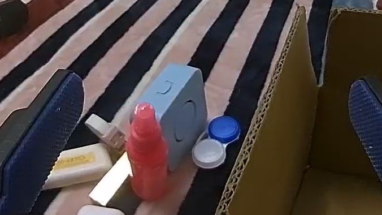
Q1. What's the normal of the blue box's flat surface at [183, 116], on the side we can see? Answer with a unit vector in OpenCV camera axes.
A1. (0.86, 0.23, -0.46)

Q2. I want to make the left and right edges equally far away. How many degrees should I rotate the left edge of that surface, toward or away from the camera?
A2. turn it 61° away from the camera

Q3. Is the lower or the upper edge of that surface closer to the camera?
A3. the upper edge

